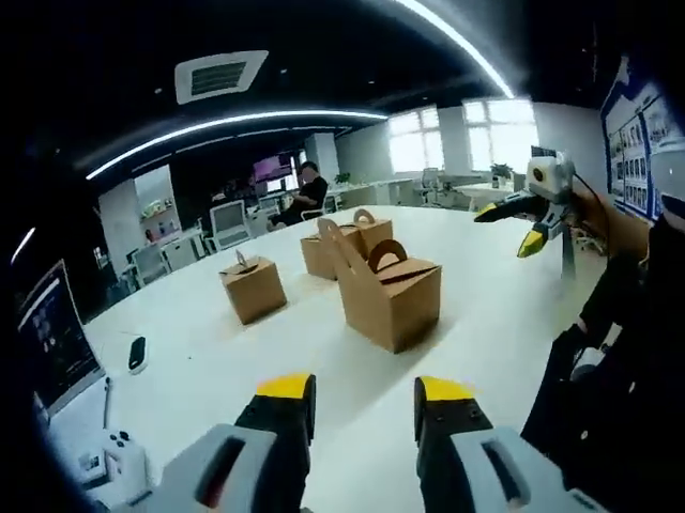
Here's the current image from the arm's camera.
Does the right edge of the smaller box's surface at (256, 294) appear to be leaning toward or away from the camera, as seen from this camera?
Away from the camera
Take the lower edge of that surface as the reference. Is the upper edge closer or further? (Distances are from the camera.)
Closer
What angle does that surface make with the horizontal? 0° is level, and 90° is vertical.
90 degrees
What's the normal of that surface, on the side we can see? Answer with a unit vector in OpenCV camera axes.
[0.62, 0.17, -0.77]
